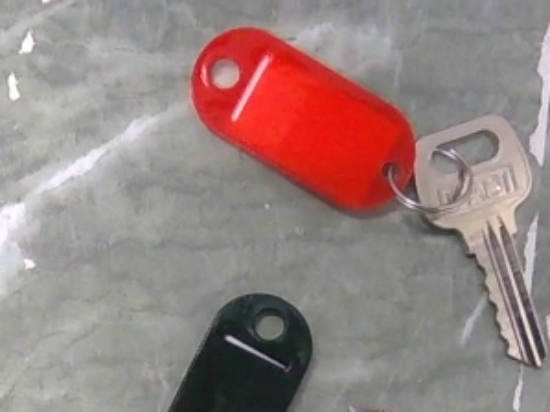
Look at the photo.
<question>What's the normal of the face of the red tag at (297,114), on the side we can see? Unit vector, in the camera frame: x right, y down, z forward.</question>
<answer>[0.03, -0.20, -0.98]</answer>
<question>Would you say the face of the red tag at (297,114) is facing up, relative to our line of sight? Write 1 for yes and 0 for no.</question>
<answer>1</answer>
